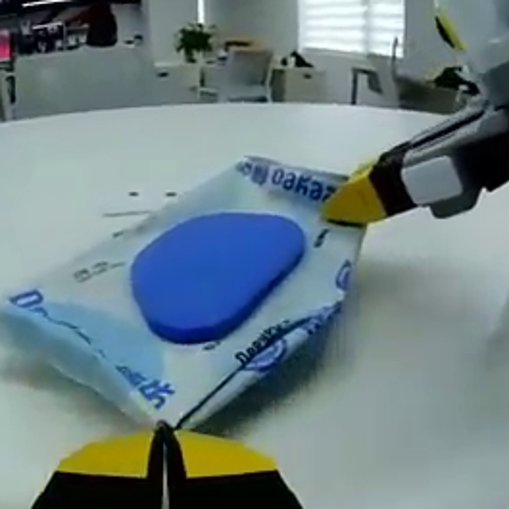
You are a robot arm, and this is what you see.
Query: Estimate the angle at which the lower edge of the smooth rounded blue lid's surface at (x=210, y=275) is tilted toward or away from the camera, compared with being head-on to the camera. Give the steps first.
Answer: Normal (right, down, forward): [0.02, -0.83, -0.56]
Result: 53 deg toward
